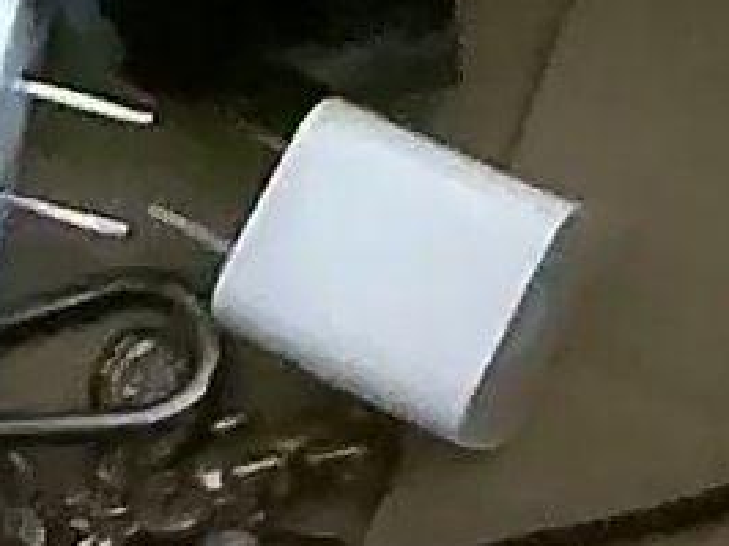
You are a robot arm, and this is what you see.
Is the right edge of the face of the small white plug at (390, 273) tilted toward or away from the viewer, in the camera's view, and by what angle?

toward the viewer by 10°

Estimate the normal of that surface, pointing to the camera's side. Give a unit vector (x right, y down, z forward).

[-0.19, -0.01, -0.98]

